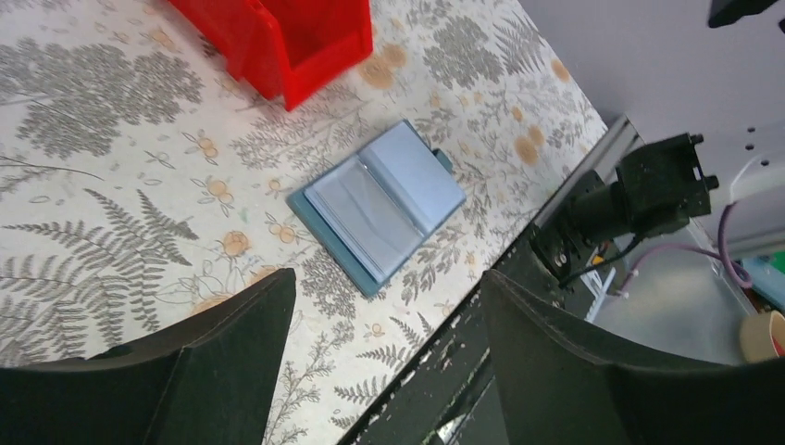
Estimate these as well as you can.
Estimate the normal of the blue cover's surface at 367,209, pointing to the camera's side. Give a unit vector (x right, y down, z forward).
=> [0.49, -0.30, -0.82]
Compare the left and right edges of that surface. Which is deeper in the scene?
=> the right edge
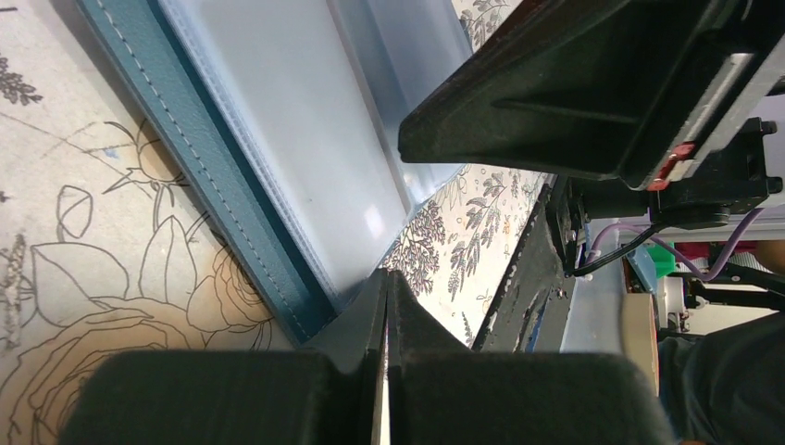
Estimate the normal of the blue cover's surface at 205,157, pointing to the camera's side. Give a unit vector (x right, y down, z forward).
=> [0.74, 0.04, -0.67]
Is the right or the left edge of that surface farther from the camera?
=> the right edge
